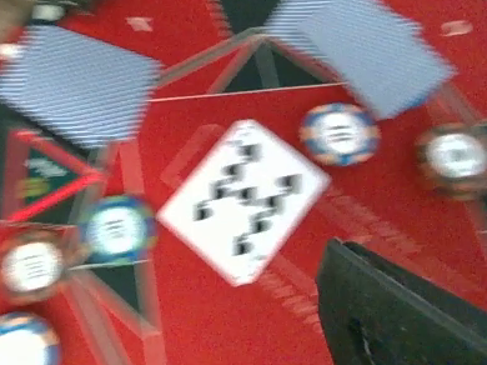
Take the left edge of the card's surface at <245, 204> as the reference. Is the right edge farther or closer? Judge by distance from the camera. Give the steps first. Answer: Normal (right, down, forward): (0.24, -0.21, -0.95)
Result: farther
